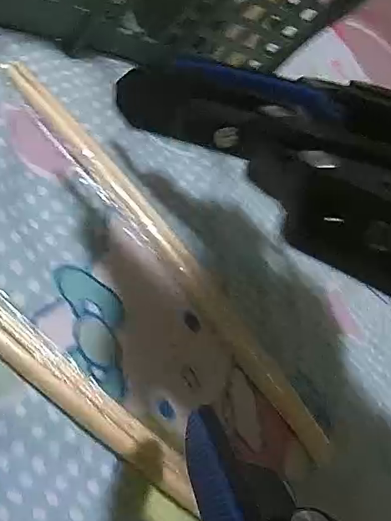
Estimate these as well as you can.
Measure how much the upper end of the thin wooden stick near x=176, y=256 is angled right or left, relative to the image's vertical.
left by 39°
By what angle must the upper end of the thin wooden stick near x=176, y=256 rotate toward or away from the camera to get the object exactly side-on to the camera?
turn it away from the camera by 3°
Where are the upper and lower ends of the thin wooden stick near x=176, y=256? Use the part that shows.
x=10, y=63 and x=327, y=460
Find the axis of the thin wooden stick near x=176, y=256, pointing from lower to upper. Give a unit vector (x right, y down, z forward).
x=-0.62, y=-0.78, z=-0.06
